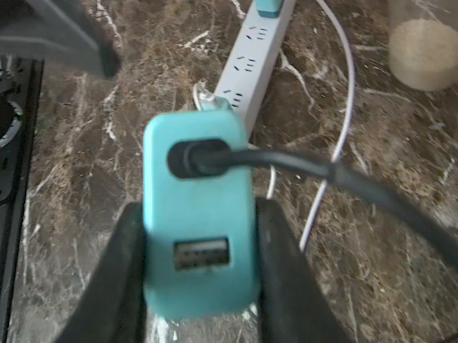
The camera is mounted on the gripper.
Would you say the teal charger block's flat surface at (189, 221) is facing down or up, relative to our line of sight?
Down
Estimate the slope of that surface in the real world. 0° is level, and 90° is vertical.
33 deg
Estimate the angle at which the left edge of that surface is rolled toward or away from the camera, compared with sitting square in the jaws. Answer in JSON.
{"direction": "none", "degrees": 0}
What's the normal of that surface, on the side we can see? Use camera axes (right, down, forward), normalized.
x=0.06, y=0.08, z=-0.99
